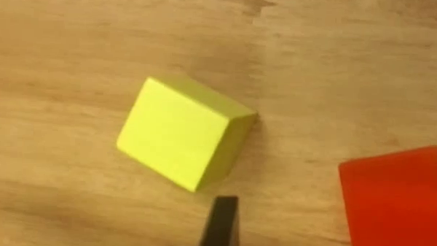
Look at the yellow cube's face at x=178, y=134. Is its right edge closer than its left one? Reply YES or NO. YES
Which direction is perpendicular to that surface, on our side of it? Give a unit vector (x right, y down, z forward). [-0.33, -0.06, -0.94]
